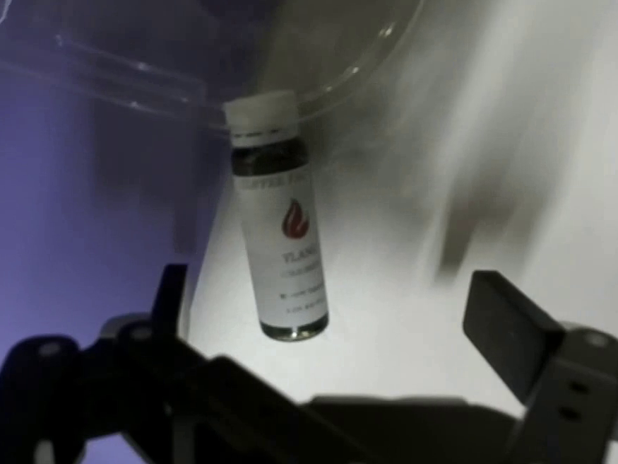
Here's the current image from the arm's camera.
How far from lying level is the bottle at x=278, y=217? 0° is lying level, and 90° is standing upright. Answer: 3 degrees
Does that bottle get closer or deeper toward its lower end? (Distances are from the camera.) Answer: deeper
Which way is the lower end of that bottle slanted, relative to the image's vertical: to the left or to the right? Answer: right
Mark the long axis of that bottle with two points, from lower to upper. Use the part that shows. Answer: x=297, y=340 and x=260, y=94
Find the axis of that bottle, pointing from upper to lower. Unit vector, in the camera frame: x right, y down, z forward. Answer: (0.13, 0.95, 0.27)
